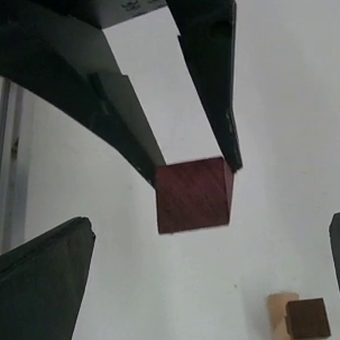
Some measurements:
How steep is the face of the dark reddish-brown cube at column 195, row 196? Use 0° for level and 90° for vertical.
21 degrees

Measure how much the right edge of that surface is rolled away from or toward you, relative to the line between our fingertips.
Toward me by 8 degrees

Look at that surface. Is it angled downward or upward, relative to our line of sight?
Upward

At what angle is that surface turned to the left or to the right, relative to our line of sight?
To the left by 12 degrees

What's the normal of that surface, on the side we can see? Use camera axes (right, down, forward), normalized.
(-0.26, -0.24, -0.94)

